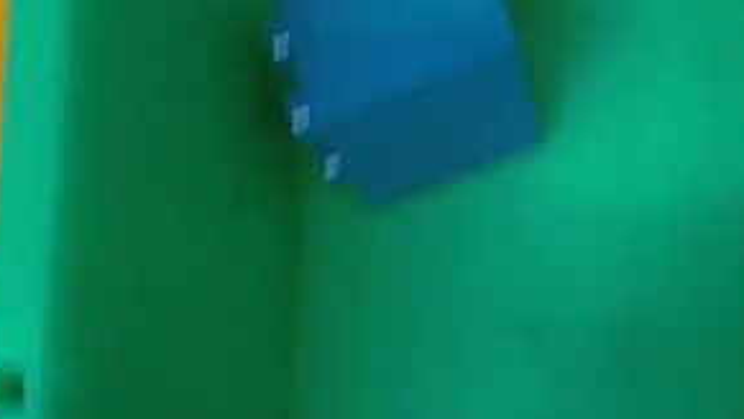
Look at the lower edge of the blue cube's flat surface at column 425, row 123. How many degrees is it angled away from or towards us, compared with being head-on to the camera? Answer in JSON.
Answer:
{"direction": "away", "degrees": 51}
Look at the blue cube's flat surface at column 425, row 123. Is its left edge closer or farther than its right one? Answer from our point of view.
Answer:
closer
